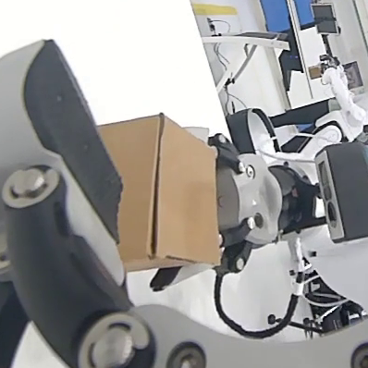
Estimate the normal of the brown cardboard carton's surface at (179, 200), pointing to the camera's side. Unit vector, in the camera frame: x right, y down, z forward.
x=0.90, y=-0.10, z=-0.43

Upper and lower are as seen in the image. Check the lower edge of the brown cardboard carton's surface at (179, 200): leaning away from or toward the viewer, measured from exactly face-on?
toward the viewer

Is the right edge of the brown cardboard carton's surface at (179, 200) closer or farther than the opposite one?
farther

